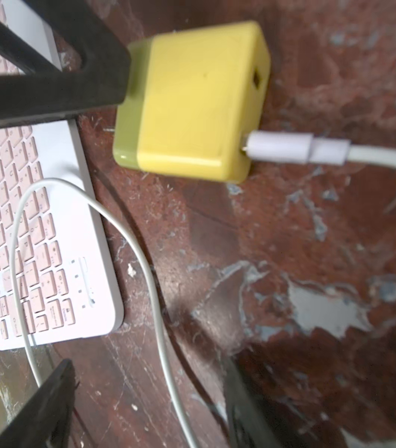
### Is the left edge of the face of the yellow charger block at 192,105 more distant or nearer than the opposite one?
More distant.

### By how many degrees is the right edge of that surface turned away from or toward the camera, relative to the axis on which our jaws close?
Toward the camera by 29°.

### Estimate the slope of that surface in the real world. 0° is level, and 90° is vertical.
7°.

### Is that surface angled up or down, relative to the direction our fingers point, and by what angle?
Up by 25°.

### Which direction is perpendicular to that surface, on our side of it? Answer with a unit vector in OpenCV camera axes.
[-0.30, 0.01, -0.95]

